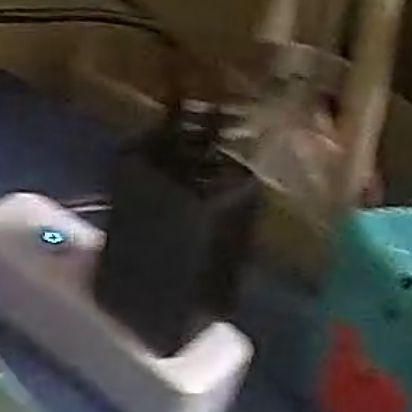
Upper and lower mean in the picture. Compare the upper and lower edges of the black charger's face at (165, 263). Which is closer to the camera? Upper.
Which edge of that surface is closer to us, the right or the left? Right.
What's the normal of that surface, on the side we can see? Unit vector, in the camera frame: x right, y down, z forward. (-0.45, 0.34, -0.83)
